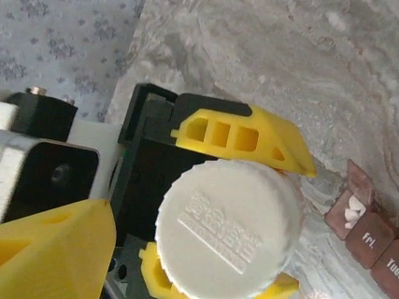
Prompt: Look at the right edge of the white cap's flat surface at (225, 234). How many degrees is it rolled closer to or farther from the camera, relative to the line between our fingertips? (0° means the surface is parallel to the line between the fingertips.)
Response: 9 degrees closer

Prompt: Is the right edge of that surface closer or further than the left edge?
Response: Closer

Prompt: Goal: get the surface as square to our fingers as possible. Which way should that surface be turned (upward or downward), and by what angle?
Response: Turn it 43 degrees down

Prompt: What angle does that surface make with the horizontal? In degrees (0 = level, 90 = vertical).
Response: 32 degrees

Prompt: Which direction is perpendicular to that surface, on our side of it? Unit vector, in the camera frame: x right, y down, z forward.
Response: (-0.31, -0.11, -0.94)

